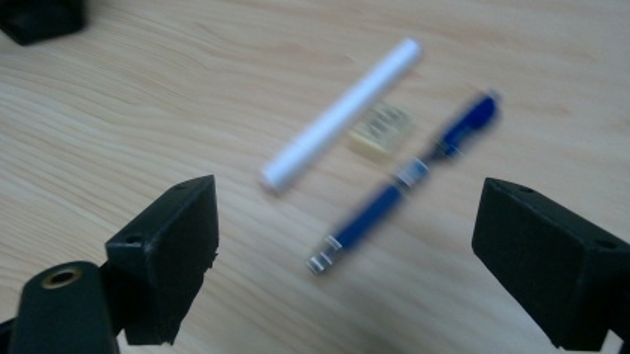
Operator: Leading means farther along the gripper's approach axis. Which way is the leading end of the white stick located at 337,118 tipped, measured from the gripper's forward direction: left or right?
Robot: Right.
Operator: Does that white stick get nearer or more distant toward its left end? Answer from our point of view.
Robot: Nearer.
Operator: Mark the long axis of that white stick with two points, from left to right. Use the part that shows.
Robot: 265,186 and 418,43
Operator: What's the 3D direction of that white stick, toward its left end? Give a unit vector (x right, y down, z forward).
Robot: [-0.65, 0.65, -0.40]
